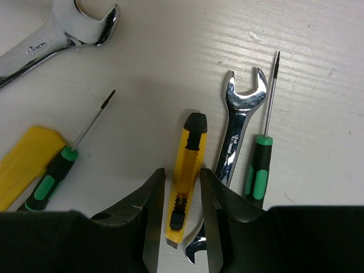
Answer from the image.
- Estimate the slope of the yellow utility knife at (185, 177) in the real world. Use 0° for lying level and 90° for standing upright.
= 0°
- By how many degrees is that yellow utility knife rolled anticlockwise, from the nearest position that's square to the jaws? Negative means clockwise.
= -13
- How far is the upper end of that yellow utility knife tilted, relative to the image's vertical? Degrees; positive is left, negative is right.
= -12
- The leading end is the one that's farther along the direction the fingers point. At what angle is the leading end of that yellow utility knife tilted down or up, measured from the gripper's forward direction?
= 62° up
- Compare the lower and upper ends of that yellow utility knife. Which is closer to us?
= upper
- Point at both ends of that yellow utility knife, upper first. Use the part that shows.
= (199, 113) and (169, 246)
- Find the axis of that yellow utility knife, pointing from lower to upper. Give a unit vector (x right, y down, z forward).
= [0.18, -0.92, -0.34]
